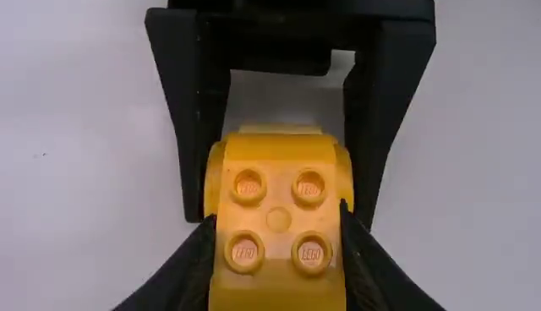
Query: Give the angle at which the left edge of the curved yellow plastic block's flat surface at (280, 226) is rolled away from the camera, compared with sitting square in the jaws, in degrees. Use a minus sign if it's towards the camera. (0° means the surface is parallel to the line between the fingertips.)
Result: 1
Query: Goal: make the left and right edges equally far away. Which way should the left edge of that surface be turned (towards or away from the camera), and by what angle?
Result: turn it towards the camera by 1 degree
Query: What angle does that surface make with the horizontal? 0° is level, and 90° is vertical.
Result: 6 degrees
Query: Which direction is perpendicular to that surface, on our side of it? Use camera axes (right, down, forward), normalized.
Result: x=-0.04, y=-0.33, z=-0.94
